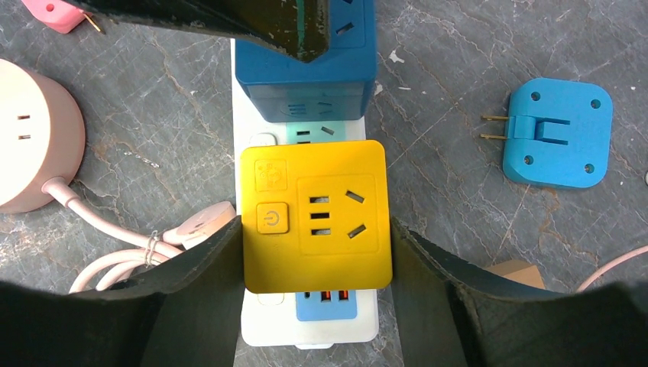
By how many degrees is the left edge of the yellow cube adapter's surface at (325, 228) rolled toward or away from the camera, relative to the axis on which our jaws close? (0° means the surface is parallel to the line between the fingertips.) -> away by 1 deg
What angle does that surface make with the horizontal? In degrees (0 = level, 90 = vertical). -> 2 deg
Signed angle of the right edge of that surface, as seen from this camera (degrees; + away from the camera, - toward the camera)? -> 0
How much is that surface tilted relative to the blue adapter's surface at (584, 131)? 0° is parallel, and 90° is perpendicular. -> 3 deg
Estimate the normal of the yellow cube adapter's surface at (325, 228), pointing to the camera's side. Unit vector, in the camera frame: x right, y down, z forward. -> (-0.01, -0.08, -1.00)
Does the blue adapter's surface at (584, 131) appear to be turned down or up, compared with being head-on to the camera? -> up
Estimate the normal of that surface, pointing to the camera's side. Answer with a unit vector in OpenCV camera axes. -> (-0.06, -0.08, -1.00)
